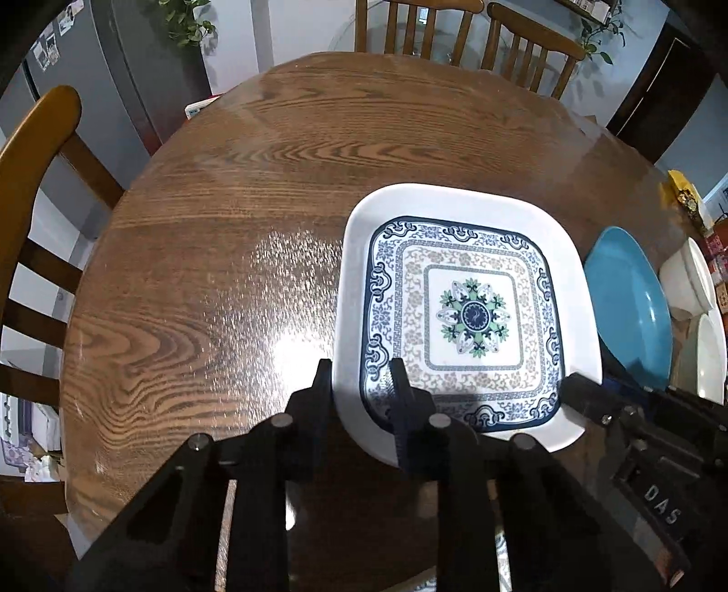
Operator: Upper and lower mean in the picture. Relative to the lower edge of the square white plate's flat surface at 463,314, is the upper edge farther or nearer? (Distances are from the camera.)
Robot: farther
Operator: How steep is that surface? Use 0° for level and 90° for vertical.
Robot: 2 degrees
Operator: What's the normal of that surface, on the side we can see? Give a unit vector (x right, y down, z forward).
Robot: x=0.03, y=-0.37, z=-0.93
